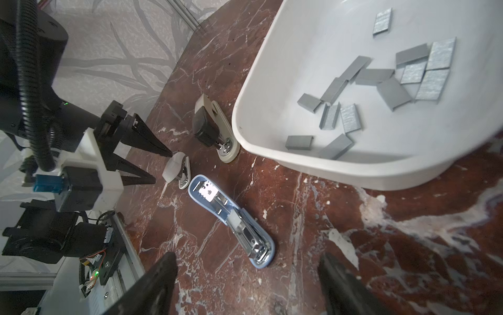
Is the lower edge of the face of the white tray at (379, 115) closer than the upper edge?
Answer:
yes
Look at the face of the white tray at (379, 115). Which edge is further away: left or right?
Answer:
left
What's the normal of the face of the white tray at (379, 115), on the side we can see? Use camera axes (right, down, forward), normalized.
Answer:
x=-0.60, y=-0.41, z=-0.68
